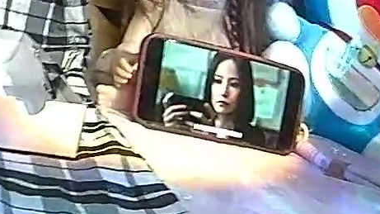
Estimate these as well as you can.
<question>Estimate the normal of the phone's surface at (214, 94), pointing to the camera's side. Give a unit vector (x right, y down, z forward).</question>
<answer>x=0.34, y=0.10, z=-0.93</answer>
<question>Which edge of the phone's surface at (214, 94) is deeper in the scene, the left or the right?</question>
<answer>Right.</answer>
